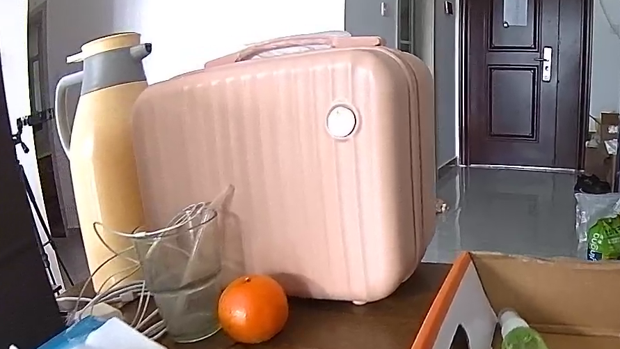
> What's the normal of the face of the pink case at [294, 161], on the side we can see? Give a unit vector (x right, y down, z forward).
x=-0.43, y=0.22, z=-0.87
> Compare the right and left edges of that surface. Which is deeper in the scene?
left
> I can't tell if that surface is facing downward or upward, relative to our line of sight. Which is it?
down
